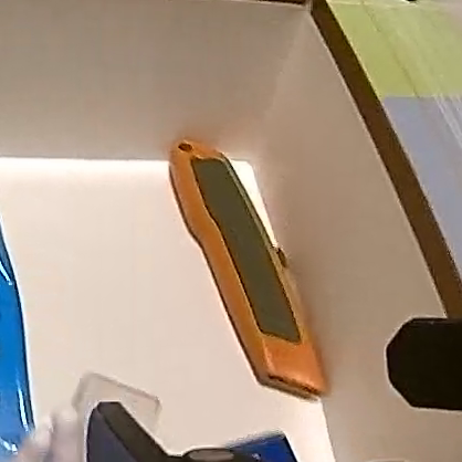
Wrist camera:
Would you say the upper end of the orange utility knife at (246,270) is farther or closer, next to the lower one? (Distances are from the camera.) Farther.
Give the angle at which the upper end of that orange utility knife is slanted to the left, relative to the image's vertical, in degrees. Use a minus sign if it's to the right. 24
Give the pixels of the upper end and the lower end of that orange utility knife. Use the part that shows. (186,139) and (301,403)
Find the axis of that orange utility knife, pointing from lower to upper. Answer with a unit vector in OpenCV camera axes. x=-0.37, y=-0.80, z=0.48
